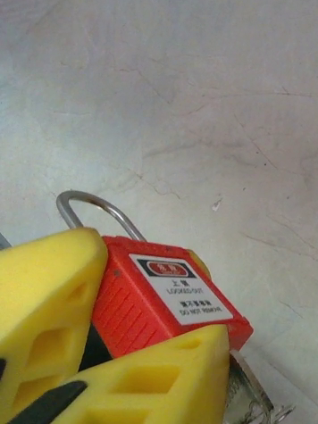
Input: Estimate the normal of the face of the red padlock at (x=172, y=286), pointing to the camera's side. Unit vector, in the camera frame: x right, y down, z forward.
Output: (0.53, -0.78, -0.33)
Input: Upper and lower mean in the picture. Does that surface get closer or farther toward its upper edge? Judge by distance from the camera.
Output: Farther
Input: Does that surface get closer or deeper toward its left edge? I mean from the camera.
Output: Closer
